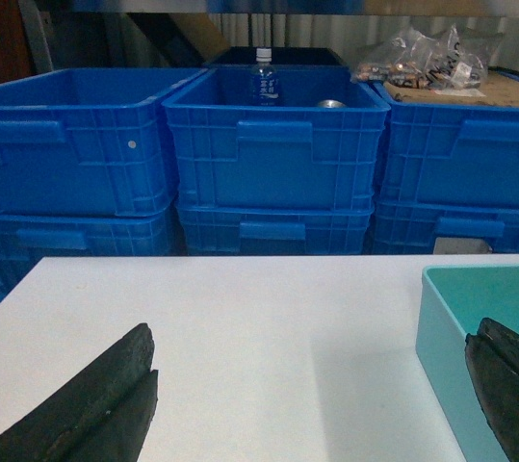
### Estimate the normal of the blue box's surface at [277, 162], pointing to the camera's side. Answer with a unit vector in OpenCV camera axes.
(-0.07, 0.52, -0.85)

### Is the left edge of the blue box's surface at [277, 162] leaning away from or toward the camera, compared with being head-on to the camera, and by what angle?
away from the camera by 2°

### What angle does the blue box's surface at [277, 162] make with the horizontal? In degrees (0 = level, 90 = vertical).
87°

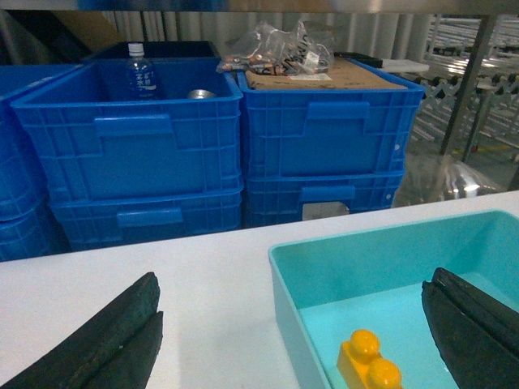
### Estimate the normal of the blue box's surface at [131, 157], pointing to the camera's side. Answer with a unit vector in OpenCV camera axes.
(0.17, 0.52, -0.84)

